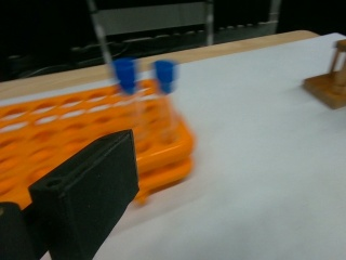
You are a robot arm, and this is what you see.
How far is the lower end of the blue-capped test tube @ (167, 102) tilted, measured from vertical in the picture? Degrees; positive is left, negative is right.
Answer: -5
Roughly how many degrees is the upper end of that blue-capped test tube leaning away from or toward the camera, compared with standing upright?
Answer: 4° toward the camera
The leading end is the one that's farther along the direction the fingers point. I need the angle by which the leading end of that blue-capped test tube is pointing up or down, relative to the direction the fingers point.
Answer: 63° down
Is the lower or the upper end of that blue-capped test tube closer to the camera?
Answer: the upper end
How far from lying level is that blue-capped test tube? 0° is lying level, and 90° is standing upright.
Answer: 85°
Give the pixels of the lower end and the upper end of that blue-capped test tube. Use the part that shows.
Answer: (170, 142) and (163, 60)
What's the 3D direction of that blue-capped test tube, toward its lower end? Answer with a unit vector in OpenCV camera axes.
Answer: [0.05, 0.71, 0.70]
